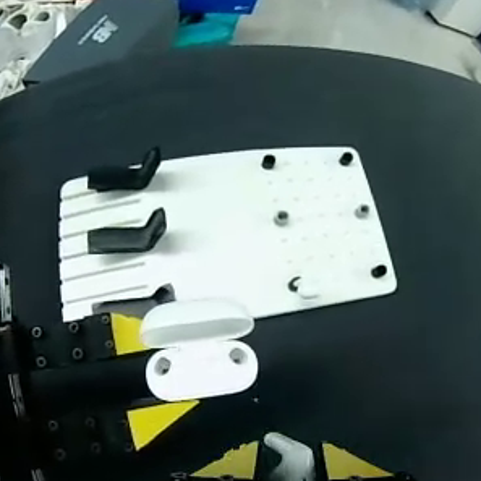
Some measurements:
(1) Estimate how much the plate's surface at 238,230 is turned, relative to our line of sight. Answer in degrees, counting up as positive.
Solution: 22
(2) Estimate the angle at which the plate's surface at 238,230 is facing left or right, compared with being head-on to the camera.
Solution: right by 5 degrees
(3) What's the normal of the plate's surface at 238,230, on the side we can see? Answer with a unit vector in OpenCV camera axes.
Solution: x=0.09, y=-0.34, z=-0.93
